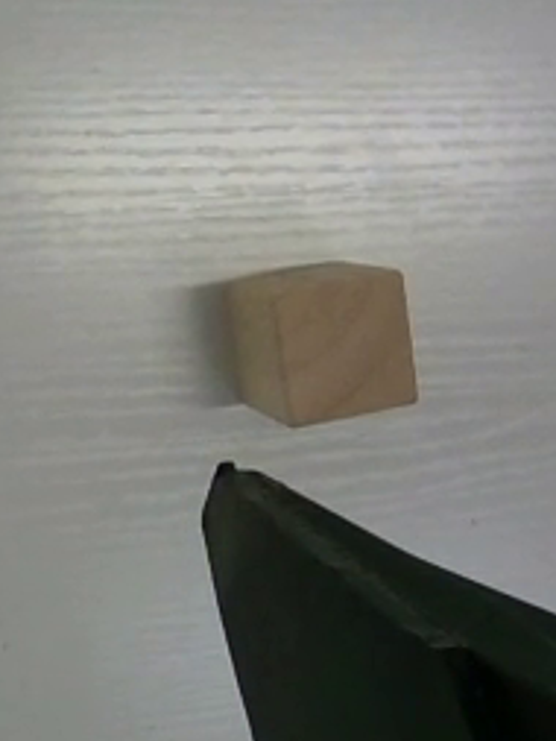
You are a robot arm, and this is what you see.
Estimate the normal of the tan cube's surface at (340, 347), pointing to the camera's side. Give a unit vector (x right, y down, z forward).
[0.38, 0.12, -0.92]
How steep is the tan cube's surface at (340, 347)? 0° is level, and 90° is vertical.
2°
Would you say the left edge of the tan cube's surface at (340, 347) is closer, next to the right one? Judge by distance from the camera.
yes
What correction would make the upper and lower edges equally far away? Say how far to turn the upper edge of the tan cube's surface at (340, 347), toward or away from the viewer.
turn it 6° away from the viewer
